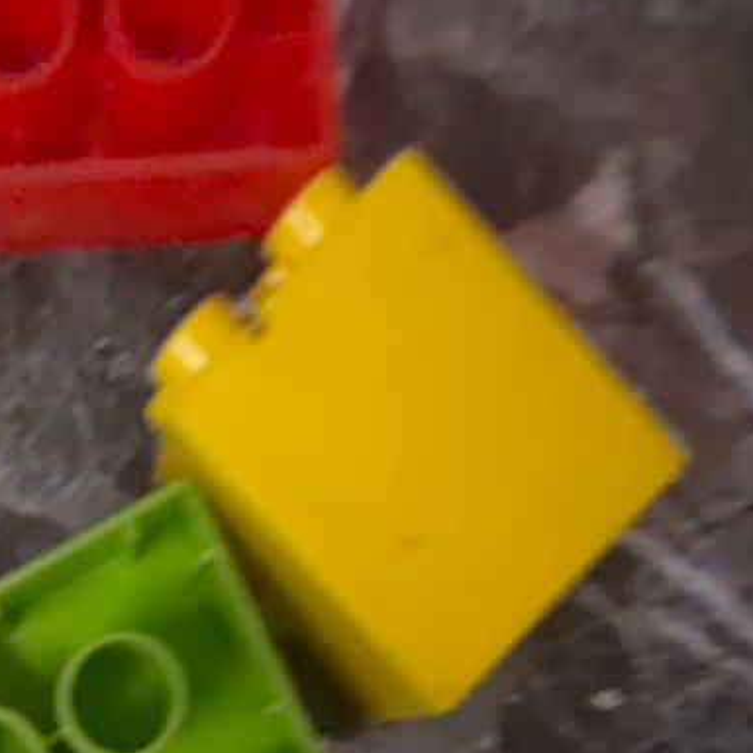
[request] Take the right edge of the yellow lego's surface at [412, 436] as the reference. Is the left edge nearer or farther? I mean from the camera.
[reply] nearer
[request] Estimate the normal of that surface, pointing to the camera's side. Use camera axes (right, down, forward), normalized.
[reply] (0.18, -0.24, -0.95)
